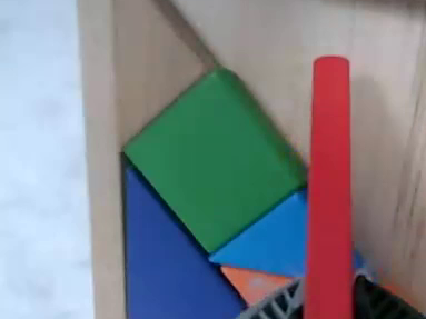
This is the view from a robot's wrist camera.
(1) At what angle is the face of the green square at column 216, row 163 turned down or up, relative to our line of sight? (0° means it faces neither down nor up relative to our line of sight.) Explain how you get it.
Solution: Normal (right, down, forward): [-0.36, 0.20, -0.91]
Result: Down by 13°
